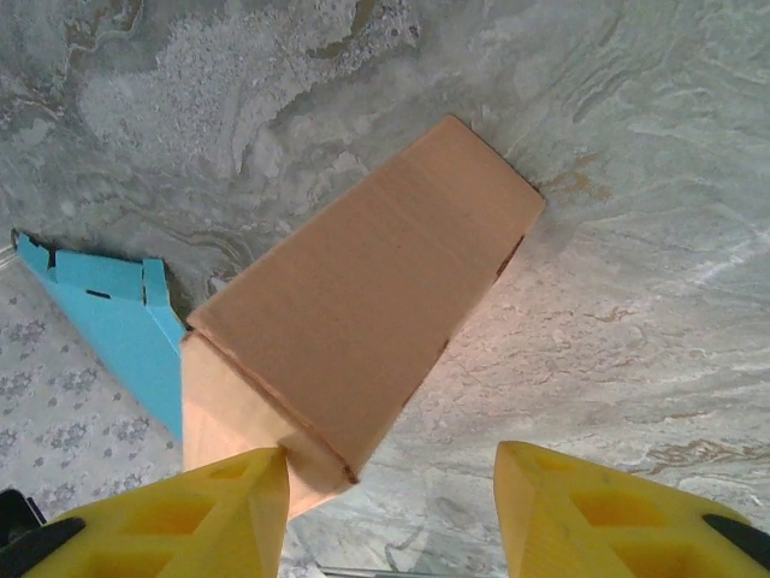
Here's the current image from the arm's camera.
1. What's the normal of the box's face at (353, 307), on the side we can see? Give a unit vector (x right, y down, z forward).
(0.37, -0.43, -0.82)
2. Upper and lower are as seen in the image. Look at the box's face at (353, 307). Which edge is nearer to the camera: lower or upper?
Lower.
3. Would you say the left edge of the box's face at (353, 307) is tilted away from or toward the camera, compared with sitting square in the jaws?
Toward.
